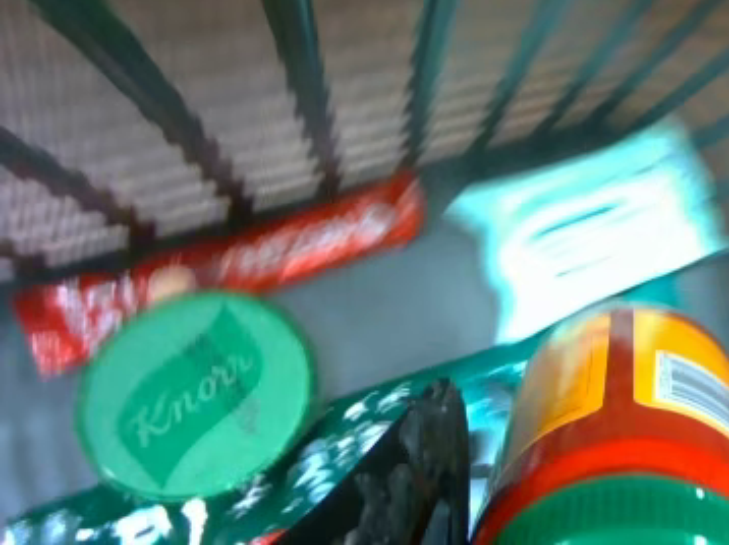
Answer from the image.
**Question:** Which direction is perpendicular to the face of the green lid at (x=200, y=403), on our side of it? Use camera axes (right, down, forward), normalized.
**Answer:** [-0.03, -0.12, -0.99]

